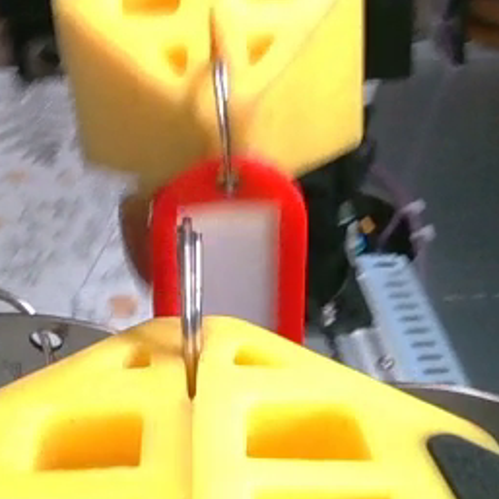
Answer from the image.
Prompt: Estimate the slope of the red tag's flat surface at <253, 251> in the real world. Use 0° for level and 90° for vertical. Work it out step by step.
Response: Normal (right, down, forward): (0.15, 0.61, -0.78)
Up: (0.12, -0.68, -0.72)
Result: 81 deg.

